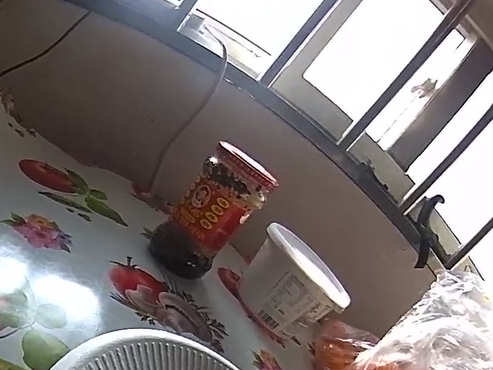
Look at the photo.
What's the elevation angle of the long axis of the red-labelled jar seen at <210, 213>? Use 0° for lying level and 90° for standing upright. 89°
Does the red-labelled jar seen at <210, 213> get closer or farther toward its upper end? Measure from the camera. Closer
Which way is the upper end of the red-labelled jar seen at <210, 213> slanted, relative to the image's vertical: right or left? Right
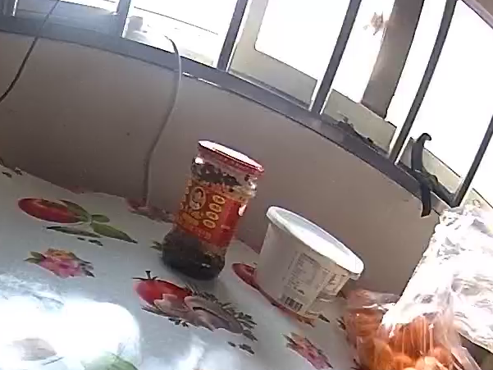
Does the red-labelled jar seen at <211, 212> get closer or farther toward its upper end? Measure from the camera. Closer
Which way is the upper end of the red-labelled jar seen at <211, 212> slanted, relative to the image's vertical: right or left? Right
